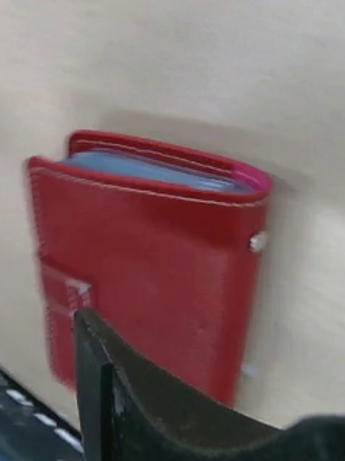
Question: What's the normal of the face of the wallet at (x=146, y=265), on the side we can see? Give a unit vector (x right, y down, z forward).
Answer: [-0.40, 0.42, -0.81]

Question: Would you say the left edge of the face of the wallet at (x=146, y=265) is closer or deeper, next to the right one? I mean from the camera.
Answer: Deeper.

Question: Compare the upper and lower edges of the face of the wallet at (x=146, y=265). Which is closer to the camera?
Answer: Upper.

